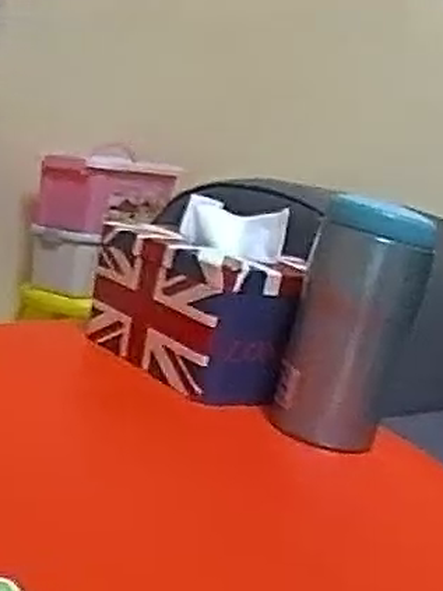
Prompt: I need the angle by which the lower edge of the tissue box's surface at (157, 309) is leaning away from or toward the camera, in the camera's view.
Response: toward by 2 degrees

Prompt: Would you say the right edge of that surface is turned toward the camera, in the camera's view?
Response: yes

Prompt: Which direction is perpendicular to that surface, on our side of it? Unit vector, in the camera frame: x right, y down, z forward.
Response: [-0.81, -0.05, -0.58]

